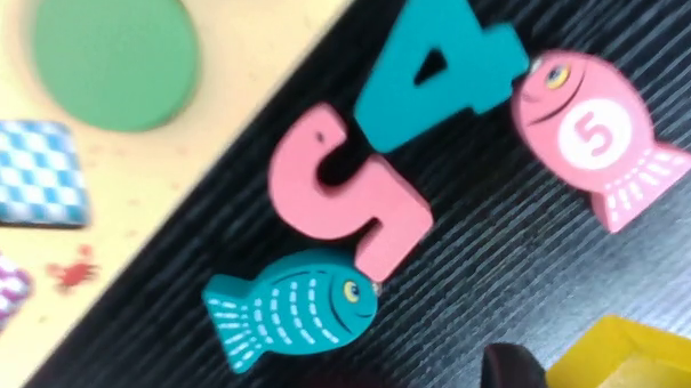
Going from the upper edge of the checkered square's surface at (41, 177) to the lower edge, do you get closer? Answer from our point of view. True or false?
false

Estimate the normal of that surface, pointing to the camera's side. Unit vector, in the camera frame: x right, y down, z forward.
[-0.02, 0.24, -0.97]

